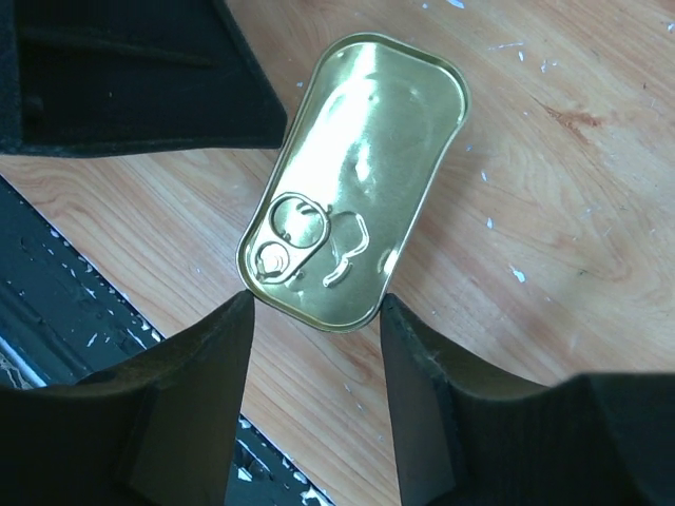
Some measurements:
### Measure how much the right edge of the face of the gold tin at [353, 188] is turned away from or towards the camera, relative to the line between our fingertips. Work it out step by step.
Normal (right, down, forward): (-0.11, -0.01, -0.99)
Line between the fingertips: (1.00, 0.00, 0.01)
Result: Towards the camera by 7 deg.

